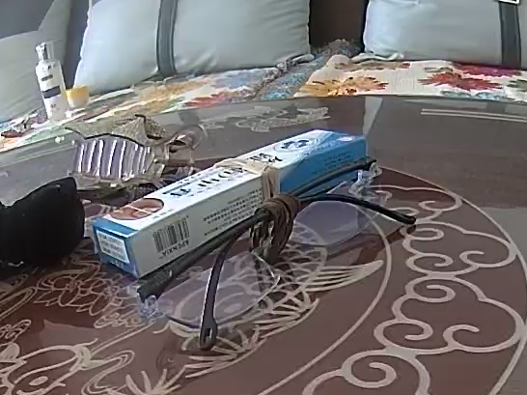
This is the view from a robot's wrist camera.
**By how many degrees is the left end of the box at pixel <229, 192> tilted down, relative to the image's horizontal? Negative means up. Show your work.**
Ends: left <102, 264>; right <362, 133>
Result: 27

